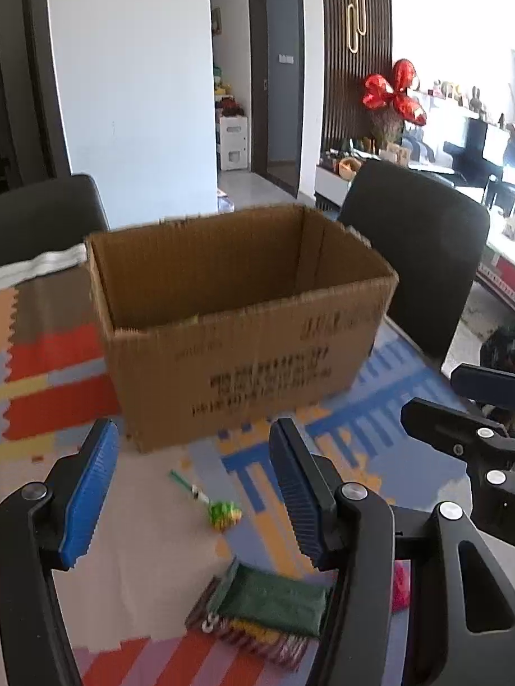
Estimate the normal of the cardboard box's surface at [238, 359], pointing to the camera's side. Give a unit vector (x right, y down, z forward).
[0.40, 0.69, -0.61]
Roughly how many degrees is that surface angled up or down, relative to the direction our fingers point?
down by 29°
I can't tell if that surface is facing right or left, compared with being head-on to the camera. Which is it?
right
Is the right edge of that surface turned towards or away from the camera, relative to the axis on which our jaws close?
away
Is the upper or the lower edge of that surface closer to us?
upper
